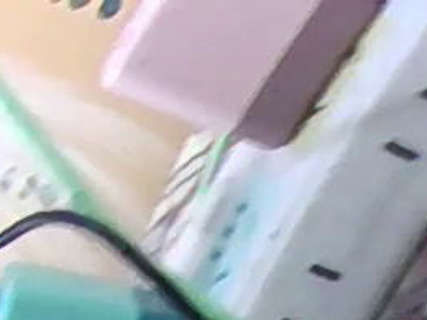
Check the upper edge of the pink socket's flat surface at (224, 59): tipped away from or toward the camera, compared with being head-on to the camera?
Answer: Toward
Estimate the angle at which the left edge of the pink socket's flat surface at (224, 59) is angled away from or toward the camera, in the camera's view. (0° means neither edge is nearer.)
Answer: Toward by 7°
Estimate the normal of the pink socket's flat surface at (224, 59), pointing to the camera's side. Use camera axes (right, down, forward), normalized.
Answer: x=0.13, y=0.26, z=-0.96
